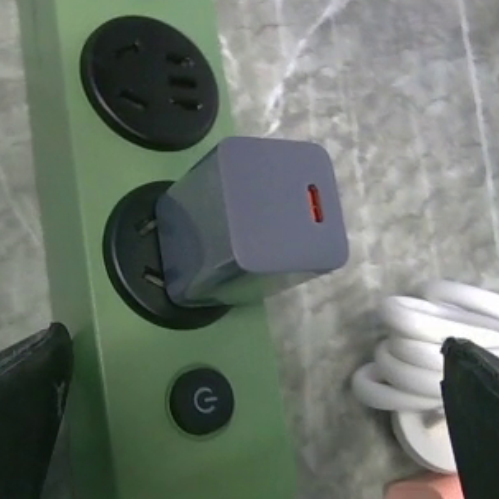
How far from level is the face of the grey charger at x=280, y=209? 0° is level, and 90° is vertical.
4 degrees
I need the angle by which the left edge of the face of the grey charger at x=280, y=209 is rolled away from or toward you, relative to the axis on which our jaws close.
toward me by 29 degrees
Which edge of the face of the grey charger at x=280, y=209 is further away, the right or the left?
the right edge
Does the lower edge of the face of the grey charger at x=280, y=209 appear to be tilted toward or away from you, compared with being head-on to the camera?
toward me
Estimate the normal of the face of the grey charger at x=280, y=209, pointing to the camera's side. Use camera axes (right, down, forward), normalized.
[0.44, -0.29, -0.85]
